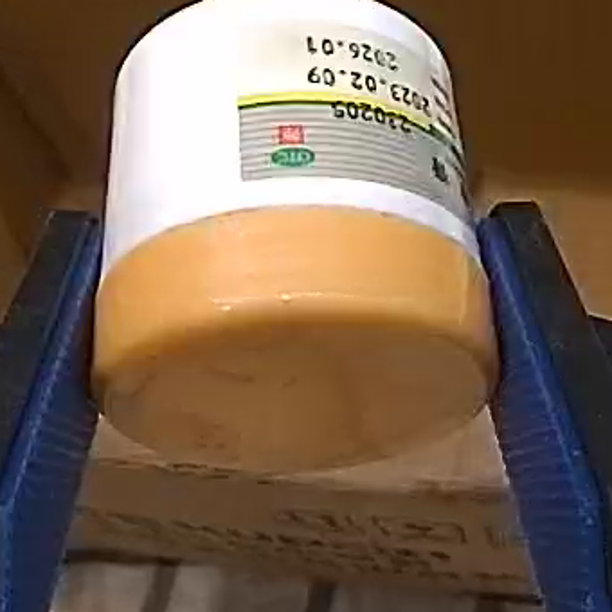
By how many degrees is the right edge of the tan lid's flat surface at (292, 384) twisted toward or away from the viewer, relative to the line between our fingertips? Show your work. Normal (right, down, forward): x=0.03, y=0.87, z=-0.50
Line between the fingertips: x=1.00, y=0.00, z=0.02
Result: away by 1°
